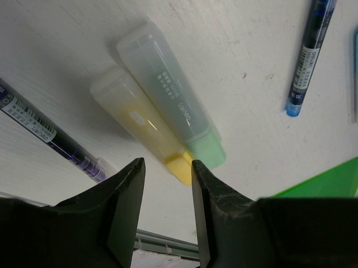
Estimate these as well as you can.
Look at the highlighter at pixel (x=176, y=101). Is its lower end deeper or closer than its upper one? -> Deeper
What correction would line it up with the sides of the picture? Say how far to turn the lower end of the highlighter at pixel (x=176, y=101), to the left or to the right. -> Turn it left by 32 degrees
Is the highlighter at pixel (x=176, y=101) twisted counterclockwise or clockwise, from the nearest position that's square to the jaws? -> CCW
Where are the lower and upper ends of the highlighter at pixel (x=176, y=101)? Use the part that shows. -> (x=216, y=166) and (x=132, y=31)
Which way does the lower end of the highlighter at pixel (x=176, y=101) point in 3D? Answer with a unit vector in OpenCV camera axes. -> [0.45, 0.66, 0.60]
